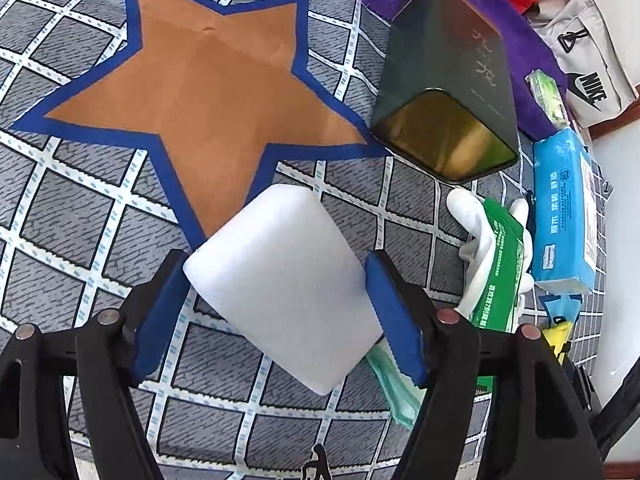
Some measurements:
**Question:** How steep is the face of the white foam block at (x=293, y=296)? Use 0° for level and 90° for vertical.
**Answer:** 15 degrees.

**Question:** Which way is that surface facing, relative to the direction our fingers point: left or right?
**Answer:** Right.

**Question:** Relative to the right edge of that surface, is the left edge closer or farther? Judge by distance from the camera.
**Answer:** Closer.

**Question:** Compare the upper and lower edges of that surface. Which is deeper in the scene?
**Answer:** Lower.

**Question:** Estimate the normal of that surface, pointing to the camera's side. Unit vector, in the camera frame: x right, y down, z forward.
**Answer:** (0.49, 0.20, -0.85)

